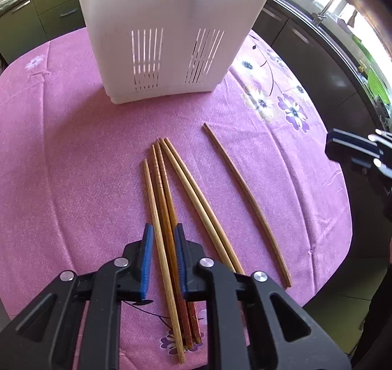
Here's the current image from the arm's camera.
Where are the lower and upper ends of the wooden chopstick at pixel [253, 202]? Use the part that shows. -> [290, 287] and [203, 123]
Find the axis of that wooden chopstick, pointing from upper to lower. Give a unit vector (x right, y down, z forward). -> [0.53, 0.85, -0.04]
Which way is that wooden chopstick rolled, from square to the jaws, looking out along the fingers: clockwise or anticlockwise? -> anticlockwise
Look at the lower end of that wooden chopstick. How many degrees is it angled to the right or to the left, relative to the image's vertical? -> to the right by 28°
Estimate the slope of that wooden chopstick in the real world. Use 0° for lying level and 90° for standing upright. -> 0°
